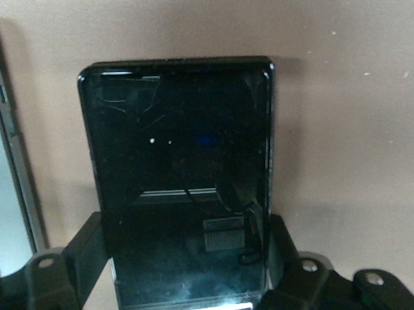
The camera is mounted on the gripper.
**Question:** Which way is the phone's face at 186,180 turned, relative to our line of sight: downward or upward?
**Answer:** Down.

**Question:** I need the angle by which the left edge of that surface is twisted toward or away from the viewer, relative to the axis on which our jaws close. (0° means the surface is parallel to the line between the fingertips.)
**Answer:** 2° away.

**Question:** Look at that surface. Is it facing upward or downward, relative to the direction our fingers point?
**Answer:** Down.

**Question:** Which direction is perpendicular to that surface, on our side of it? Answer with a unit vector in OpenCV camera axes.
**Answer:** [-0.03, 0.49, -0.87]

